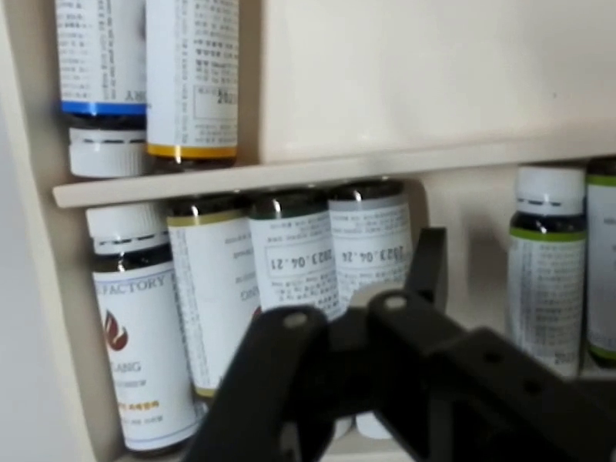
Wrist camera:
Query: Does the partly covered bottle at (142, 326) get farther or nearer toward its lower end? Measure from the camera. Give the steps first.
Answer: Ends: lower (160, 455); upper (124, 204)
Axis, upper to lower (right, down, forward): (0.12, 0.99, 0.11)
Result: Farther.
